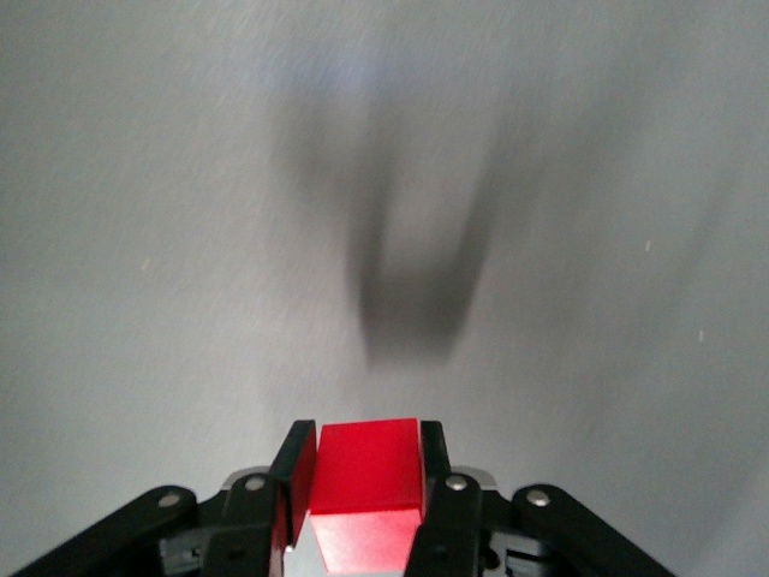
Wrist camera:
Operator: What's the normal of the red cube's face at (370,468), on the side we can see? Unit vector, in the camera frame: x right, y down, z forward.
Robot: x=-0.05, y=-0.85, z=-0.53
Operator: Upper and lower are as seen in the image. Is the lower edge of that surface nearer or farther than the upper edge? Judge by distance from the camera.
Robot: nearer
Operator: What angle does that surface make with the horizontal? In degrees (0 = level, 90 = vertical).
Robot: 84 degrees
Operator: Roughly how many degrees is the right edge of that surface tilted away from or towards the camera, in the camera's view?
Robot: 5 degrees towards the camera
